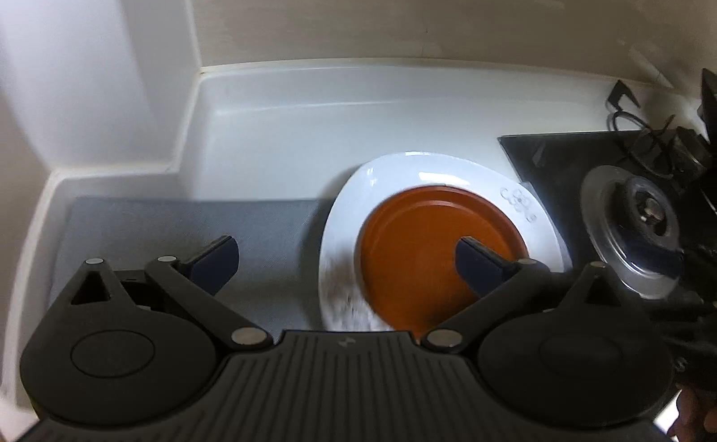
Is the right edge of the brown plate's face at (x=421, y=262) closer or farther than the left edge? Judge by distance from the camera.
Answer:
farther
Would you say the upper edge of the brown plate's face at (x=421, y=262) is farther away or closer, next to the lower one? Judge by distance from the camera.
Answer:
farther away
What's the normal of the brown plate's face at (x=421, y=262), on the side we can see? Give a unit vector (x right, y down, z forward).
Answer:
[0.13, -0.50, -0.86]
